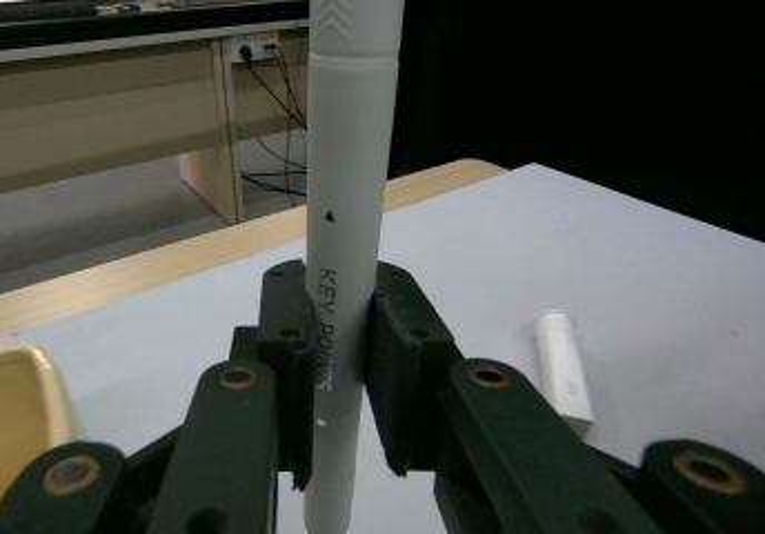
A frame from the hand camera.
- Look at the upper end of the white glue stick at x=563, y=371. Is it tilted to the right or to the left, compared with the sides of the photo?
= left
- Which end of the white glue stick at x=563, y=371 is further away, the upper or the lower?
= the upper end
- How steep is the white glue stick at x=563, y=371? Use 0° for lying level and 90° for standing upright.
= 1°
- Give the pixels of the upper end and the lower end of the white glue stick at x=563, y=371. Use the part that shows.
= x=547, y=311 and x=579, y=435
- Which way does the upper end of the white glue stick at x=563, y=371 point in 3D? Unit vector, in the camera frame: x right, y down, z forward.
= (0.11, -0.55, 0.83)
